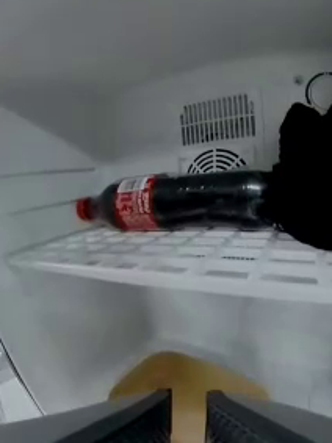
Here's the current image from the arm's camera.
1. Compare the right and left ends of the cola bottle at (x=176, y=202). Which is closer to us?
Right.
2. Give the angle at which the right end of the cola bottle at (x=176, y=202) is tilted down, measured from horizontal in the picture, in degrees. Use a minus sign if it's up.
-3
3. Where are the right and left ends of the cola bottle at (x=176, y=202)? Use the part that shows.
(x=273, y=201) and (x=77, y=210)
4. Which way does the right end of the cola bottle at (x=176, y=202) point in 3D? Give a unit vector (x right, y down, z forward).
[0.90, -0.02, -0.43]
